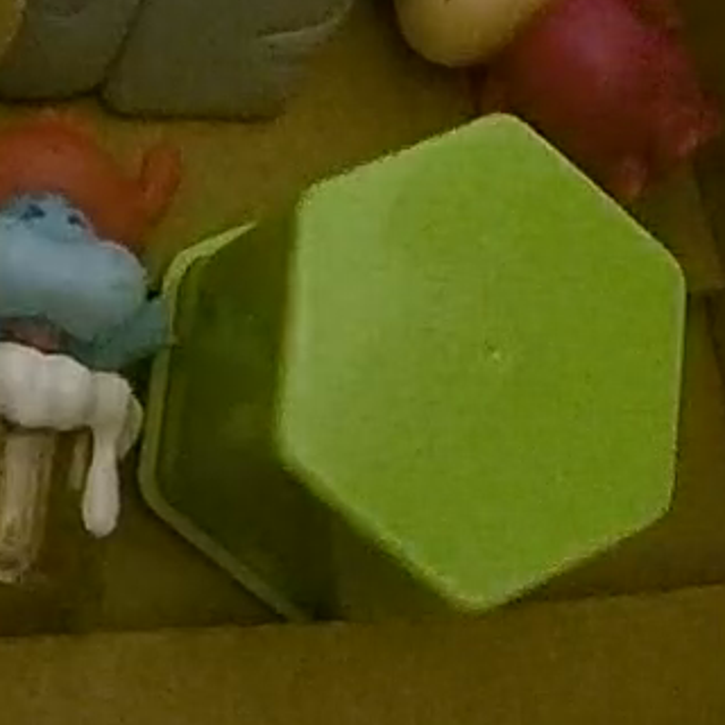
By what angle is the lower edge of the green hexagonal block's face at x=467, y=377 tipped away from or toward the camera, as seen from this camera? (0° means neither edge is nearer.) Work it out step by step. Normal (right, down, forward): (0.44, -0.20, -0.87)
Result: 13 deg toward.
